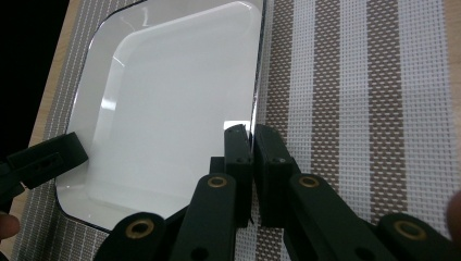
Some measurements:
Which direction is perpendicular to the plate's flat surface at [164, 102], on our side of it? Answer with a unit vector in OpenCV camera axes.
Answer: [-0.47, -0.23, -0.85]
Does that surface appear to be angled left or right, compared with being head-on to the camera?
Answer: Left.
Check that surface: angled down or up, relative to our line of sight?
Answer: Up.
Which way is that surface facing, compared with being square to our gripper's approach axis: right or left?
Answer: Left.
